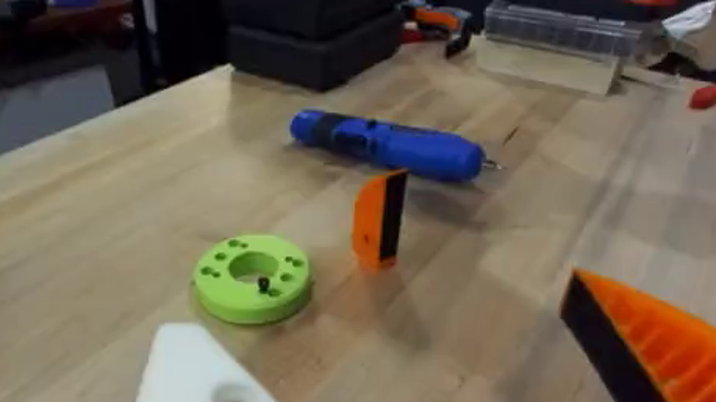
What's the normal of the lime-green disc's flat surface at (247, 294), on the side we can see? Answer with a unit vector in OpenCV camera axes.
(0.05, -0.84, -0.54)
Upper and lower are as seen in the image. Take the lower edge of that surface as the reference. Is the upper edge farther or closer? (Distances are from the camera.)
Farther
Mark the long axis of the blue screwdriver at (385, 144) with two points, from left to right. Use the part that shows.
(291, 122) and (481, 167)
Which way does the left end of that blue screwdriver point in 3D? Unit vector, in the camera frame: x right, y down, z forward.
(-0.90, -0.26, 0.36)
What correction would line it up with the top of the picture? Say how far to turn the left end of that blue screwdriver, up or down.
Turn it 13° down
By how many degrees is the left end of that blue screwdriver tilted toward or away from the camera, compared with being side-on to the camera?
21° away
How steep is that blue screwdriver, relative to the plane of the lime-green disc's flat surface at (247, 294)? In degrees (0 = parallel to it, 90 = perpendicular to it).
1°
